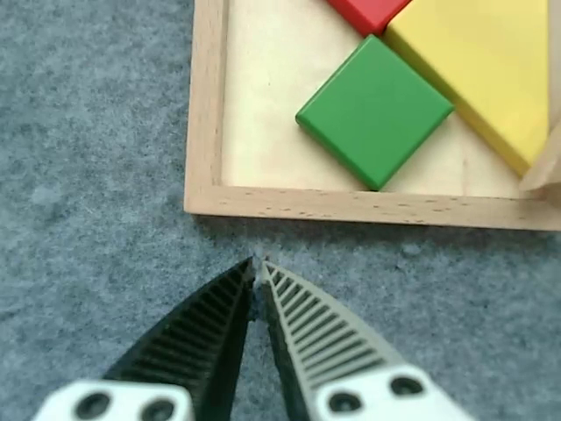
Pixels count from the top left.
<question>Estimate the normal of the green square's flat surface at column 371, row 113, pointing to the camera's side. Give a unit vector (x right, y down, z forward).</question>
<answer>x=-0.08, y=-0.06, z=-1.00</answer>
